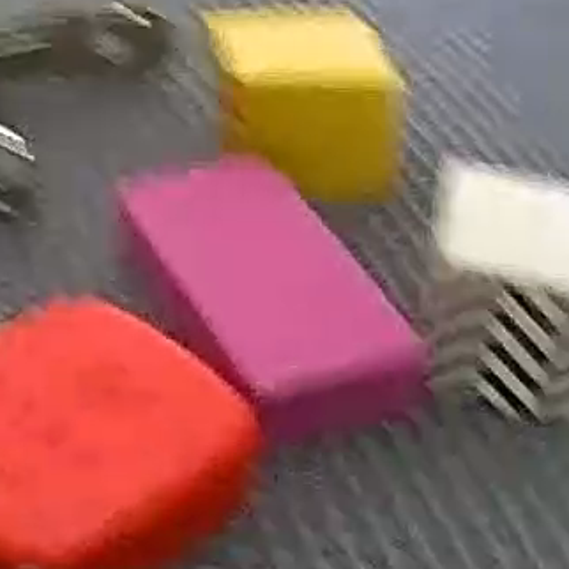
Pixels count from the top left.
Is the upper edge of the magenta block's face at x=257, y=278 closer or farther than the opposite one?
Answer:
farther
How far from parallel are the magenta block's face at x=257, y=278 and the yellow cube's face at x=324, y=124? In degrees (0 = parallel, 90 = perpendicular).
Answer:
78 degrees
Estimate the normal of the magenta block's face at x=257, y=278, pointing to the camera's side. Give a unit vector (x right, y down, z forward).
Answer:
(0.05, -0.76, -0.65)
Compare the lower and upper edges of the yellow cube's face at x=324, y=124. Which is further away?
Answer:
lower
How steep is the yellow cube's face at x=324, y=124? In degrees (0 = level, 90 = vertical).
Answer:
78 degrees
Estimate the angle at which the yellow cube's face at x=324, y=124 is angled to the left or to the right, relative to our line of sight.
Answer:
10 degrees right
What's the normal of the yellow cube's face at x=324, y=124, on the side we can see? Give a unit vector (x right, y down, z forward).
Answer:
(0.14, 0.47, -0.87)
